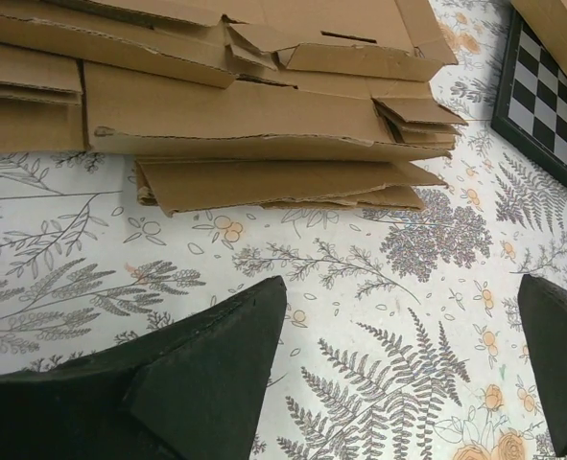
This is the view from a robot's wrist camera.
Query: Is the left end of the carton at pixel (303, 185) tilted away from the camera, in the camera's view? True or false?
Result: False.
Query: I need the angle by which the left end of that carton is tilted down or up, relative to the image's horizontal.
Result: 0 degrees.
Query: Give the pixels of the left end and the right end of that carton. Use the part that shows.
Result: (137, 186) and (444, 184)
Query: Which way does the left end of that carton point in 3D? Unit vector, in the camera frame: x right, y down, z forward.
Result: (-0.92, 0.08, -0.38)
